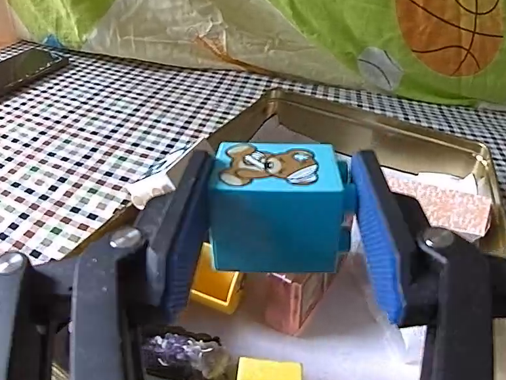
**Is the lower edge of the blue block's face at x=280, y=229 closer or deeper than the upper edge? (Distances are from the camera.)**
deeper

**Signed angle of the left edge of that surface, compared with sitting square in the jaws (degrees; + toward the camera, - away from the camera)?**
-3

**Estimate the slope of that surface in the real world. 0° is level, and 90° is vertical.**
84°

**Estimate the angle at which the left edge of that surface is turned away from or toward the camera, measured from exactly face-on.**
3° away from the camera

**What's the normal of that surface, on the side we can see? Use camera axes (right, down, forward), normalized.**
[-0.10, 0.52, -0.85]

